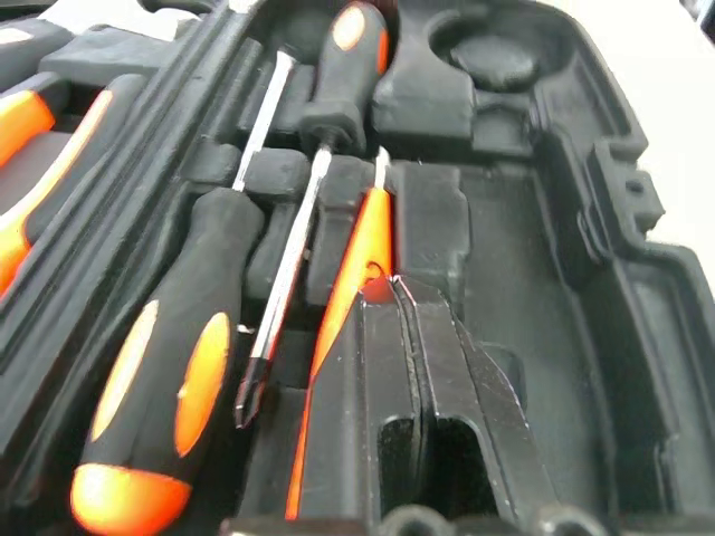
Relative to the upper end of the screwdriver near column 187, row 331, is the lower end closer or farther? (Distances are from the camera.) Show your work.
Ends: lower column 113, row 534; upper column 250, row 163
Axis, upper to lower (right, down, forward): (-0.09, 0.78, -0.62)
Result: Closer.
